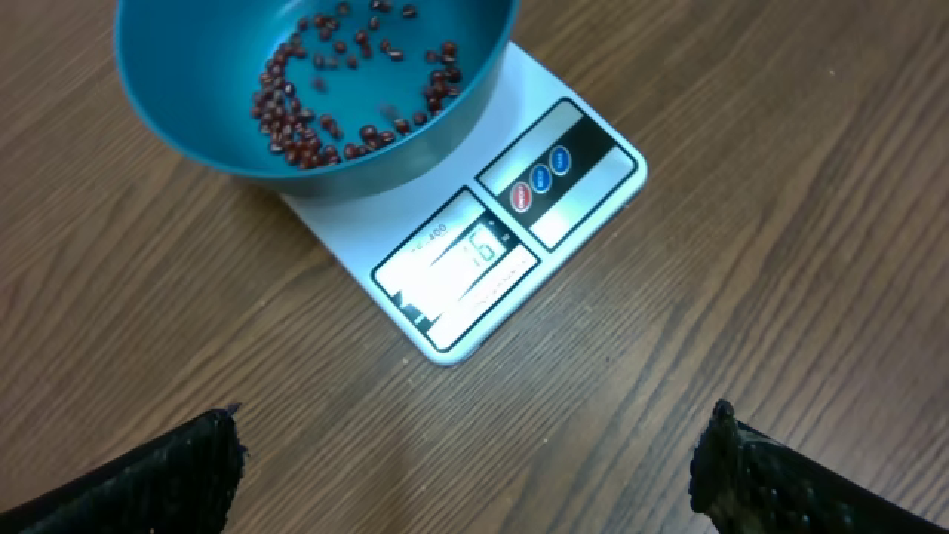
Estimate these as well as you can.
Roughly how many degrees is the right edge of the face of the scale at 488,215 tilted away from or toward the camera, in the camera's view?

0°

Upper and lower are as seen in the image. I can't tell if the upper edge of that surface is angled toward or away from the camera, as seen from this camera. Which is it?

Away

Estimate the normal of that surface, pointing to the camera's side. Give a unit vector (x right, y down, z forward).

(-0.03, -0.20, -0.98)

